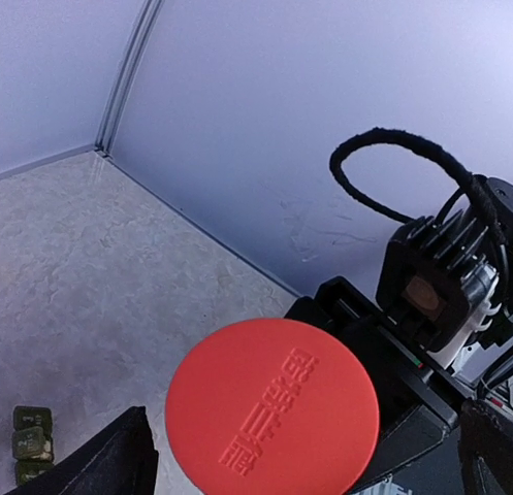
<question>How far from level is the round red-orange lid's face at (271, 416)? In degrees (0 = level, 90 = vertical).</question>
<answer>29°.</answer>
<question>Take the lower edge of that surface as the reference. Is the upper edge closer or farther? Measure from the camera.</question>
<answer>Farther.</answer>
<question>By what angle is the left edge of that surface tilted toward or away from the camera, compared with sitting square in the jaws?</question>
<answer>7° toward the camera.</answer>
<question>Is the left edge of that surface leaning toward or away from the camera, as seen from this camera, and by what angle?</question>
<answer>2° toward the camera.</answer>
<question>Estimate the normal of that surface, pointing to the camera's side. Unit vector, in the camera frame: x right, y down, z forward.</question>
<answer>[0.00, -0.60, -0.80]</answer>
